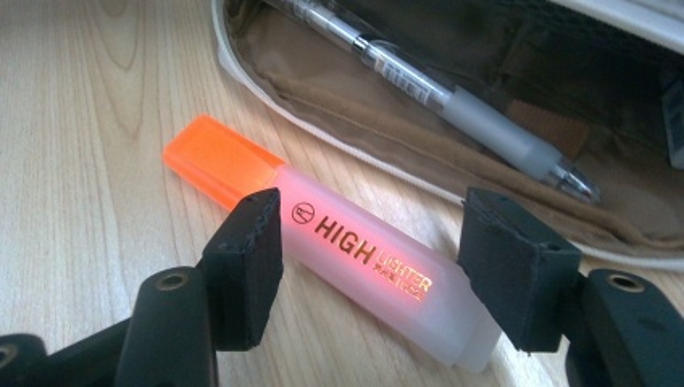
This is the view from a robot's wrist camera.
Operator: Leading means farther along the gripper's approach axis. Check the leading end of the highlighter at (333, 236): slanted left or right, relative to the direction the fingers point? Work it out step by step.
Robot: Ends: left (182, 126); right (494, 351)
Axis, right to left (right, down, forward): [-0.80, -0.54, 0.28]
Fingers: [-0.01, -0.31, 0.95]
Result: Left.
